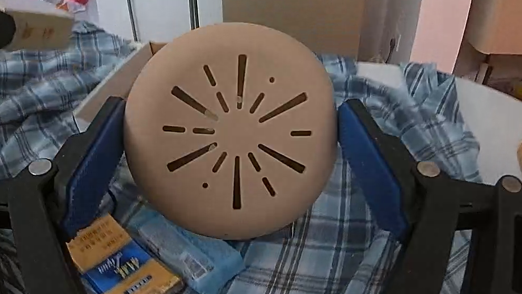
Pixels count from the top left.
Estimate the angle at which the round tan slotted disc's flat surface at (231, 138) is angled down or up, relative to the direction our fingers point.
up by 34°

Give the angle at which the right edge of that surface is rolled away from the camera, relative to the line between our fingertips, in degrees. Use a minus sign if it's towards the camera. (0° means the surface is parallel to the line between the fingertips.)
4

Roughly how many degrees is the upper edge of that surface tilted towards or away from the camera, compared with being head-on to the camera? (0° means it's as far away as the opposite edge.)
towards the camera by 2°

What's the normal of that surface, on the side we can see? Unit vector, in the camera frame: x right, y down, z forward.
(0.17, 0.06, -0.98)

